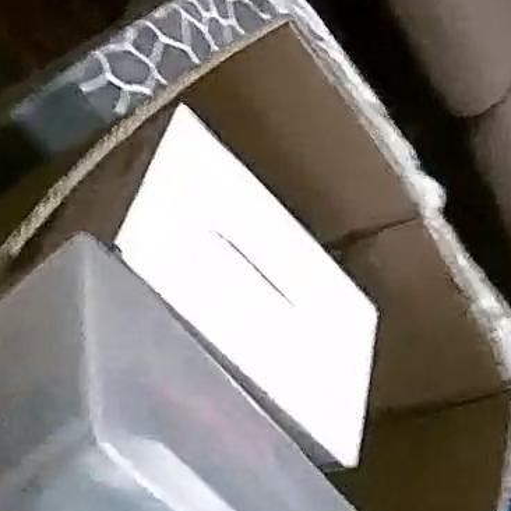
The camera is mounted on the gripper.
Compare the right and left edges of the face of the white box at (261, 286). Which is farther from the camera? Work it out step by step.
Normal (right, down, forward): x=0.74, y=-0.37, z=-0.55
Result: the right edge

